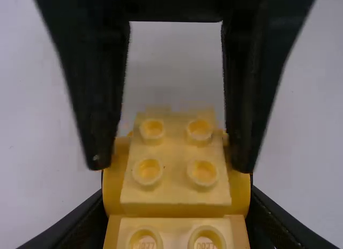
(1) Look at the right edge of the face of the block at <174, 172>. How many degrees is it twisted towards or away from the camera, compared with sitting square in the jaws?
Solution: away from the camera by 2 degrees
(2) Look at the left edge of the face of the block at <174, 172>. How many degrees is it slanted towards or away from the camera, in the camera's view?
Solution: towards the camera by 2 degrees
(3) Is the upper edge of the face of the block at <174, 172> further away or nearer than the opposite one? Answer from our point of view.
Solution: further away
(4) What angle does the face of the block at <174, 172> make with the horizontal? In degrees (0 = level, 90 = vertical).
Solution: 3 degrees
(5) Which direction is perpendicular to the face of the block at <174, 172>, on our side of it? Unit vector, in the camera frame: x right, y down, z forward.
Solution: (0.01, -0.63, -0.78)
